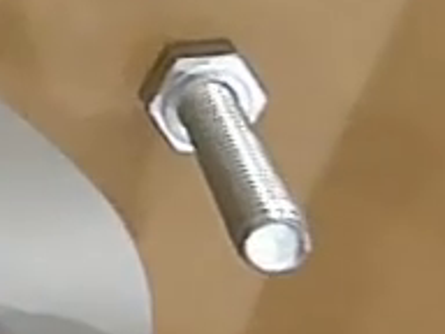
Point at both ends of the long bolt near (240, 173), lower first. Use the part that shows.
(289, 270) and (193, 77)
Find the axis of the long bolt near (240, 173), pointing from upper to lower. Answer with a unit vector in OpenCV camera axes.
(0.23, 0.50, -0.83)
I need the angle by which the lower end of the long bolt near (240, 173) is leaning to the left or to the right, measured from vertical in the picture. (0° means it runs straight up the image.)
26° right
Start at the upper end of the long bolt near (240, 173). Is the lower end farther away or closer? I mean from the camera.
closer
